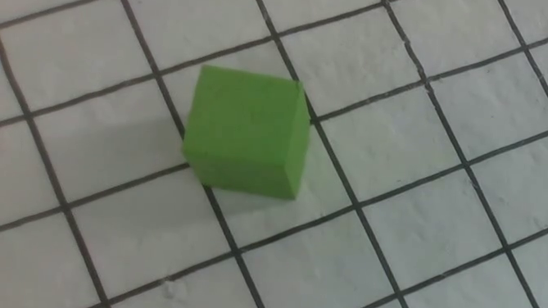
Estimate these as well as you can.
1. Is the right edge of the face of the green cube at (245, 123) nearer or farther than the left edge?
Nearer.
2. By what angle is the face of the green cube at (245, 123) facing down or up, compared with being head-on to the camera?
25° up.
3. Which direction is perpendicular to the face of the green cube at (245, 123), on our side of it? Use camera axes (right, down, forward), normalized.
[-0.12, -0.39, -0.91]
